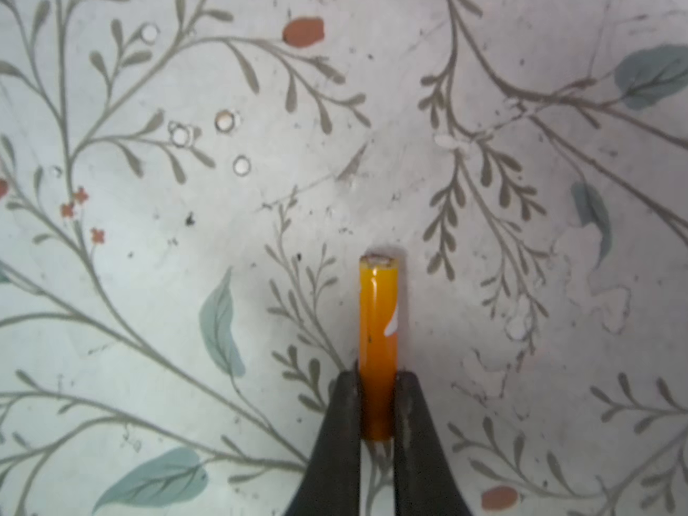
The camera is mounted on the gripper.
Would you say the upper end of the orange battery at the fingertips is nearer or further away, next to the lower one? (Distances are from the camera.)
nearer
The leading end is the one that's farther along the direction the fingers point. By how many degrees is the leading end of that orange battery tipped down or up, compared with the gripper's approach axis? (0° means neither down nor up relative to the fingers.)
up by 69 deg
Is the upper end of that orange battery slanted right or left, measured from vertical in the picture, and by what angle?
right by 1 deg
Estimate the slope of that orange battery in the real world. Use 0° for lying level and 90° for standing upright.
3 deg
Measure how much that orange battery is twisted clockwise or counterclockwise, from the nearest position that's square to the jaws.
clockwise by 2 deg
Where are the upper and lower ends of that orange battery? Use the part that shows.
(x=380, y=254) and (x=376, y=443)
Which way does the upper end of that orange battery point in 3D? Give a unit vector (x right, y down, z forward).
(0.01, -0.96, -0.28)
